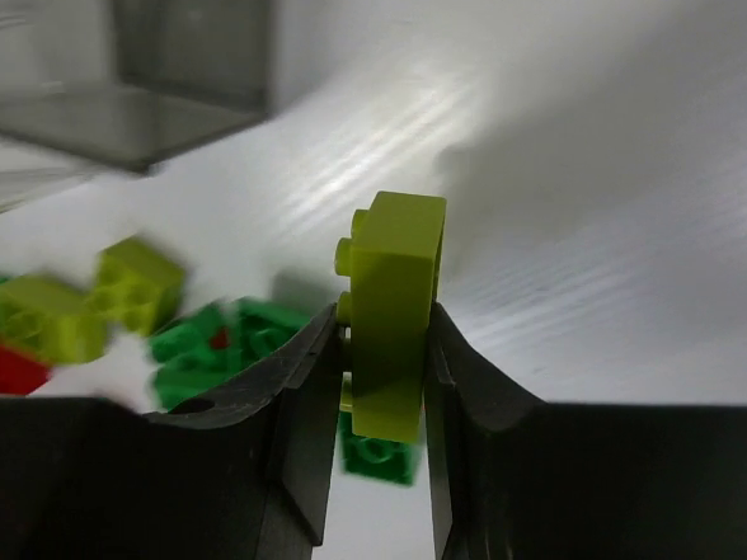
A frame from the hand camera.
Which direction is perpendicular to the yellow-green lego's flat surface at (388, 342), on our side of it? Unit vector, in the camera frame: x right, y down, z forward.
(-0.18, 0.57, -0.80)

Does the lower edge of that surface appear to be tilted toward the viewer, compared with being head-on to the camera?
Nope

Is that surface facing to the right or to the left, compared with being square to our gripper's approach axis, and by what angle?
8° left

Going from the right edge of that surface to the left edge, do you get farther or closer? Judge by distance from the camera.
Farther

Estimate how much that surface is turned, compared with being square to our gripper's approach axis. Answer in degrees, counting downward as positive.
-18

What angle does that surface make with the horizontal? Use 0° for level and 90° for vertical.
12°

